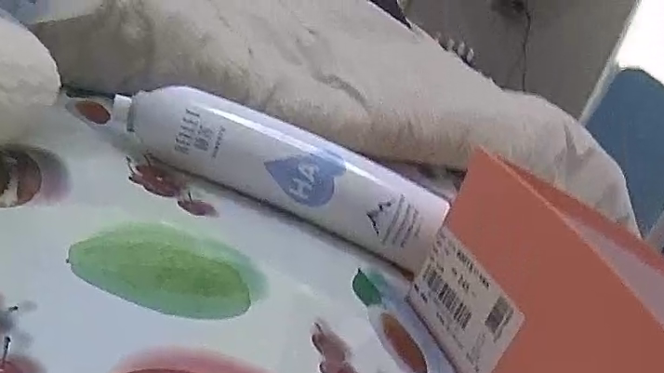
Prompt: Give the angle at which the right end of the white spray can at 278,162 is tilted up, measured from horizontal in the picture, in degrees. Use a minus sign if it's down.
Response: -23

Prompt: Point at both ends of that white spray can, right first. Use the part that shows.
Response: 435,240 and 113,103

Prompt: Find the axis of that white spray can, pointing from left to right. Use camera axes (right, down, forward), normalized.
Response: [0.91, 0.40, 0.07]

